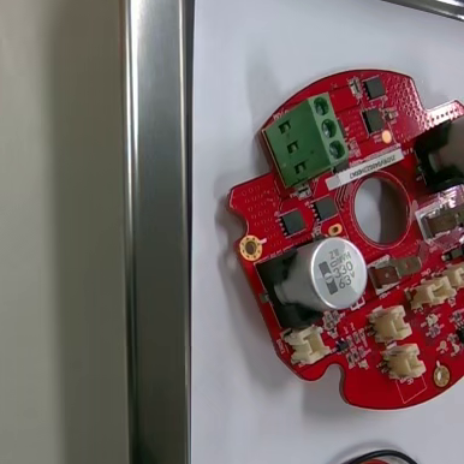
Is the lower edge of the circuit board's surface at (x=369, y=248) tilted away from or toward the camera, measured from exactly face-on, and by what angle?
Toward the camera by 3°.
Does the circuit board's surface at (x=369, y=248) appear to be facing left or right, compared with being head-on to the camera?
Right.
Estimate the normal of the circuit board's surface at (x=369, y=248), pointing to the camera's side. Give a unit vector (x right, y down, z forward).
x=0.50, y=-0.09, z=-0.86
